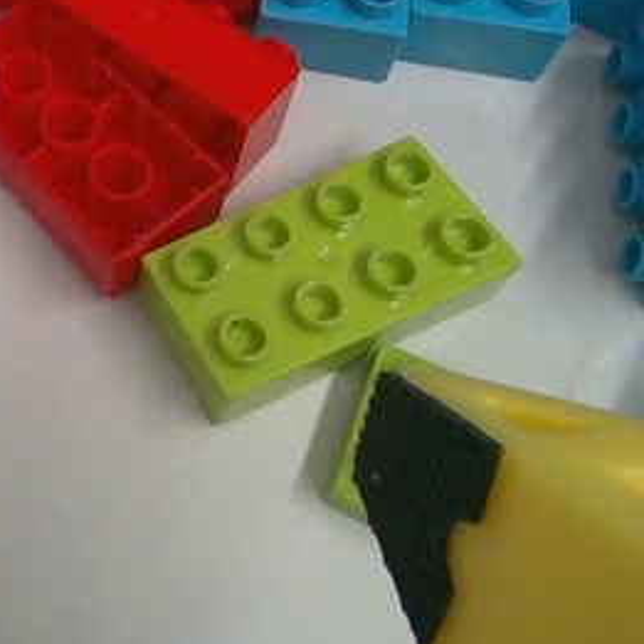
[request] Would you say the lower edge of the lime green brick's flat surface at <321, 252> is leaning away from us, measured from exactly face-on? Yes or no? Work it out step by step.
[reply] Normal (right, down, forward): [0.24, -0.33, -0.91]
Result: no
